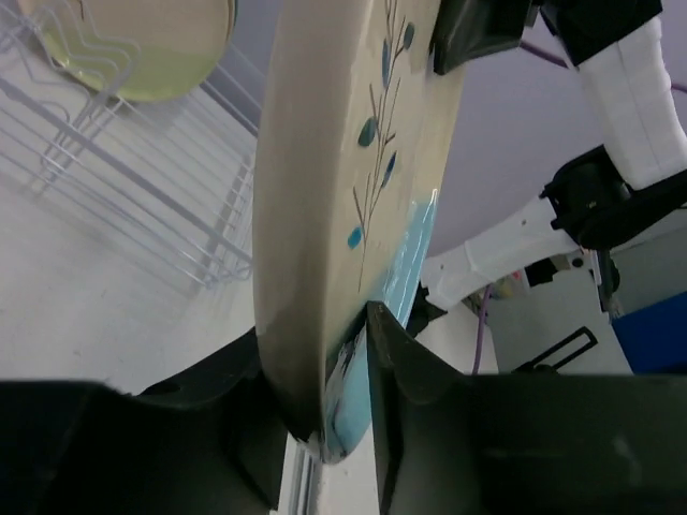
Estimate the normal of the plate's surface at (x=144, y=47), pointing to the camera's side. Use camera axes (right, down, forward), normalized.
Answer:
(0.19, 0.52, -0.83)
